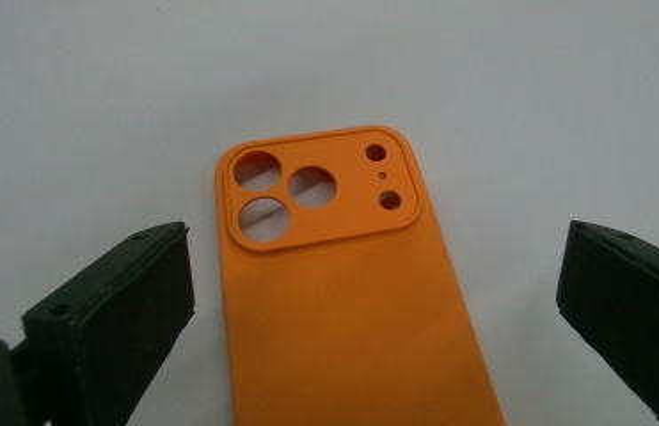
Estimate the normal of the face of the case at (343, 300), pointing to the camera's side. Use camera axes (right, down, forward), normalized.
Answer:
(0.03, -0.40, -0.91)
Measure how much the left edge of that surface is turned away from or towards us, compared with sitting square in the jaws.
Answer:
towards us by 2 degrees
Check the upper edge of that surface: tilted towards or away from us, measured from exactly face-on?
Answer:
away from us
